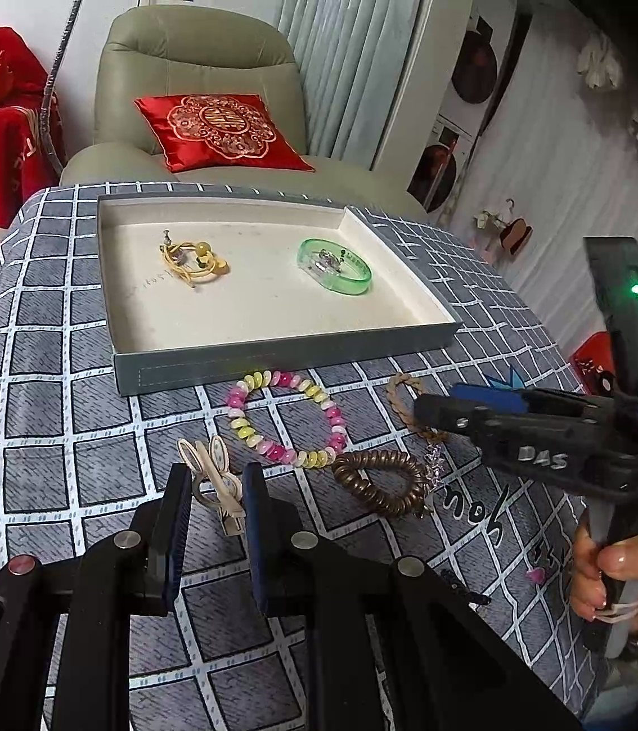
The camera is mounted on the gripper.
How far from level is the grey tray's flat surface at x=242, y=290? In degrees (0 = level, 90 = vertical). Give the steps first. Normal (right, down, forward): (0.38, -0.64, -0.67)
Up: (0.38, -0.64, -0.67)
Result: 0 degrees
